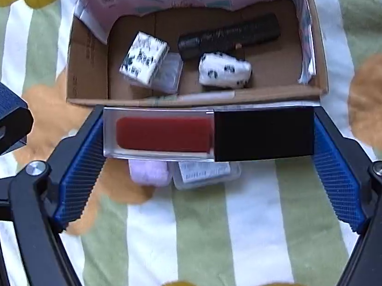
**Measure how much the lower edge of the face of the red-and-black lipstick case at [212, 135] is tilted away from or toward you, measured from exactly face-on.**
2 deg away from me

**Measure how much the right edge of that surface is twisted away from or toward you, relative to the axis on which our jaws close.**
0 deg

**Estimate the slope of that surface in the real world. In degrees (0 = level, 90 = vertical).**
8 deg

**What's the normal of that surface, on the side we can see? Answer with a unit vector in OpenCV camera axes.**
(-0.06, 0.06, -1.00)

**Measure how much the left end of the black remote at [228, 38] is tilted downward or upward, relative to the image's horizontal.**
12 deg downward

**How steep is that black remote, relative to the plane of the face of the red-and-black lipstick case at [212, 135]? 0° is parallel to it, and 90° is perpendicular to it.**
10 deg

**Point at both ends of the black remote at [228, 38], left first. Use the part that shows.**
[177, 49] and [280, 26]

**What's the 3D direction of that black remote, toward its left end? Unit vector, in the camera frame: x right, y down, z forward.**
(-0.96, 0.15, 0.23)

